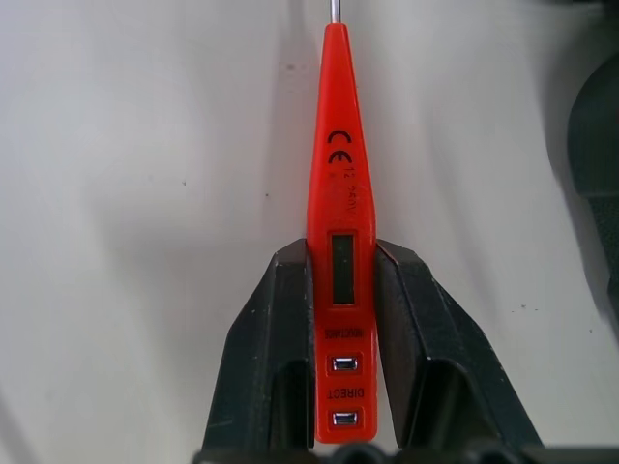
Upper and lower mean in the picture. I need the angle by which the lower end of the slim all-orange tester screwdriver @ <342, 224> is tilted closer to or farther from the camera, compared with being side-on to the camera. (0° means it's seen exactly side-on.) farther by 1°
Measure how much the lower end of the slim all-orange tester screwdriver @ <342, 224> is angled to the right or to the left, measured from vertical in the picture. right by 1°
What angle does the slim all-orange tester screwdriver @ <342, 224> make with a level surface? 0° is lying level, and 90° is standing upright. 3°
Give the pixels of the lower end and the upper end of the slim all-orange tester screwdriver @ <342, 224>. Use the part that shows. <346, 443> and <337, 0>
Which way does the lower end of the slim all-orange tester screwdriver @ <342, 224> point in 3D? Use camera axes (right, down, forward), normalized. x=0.02, y=1.00, z=0.03
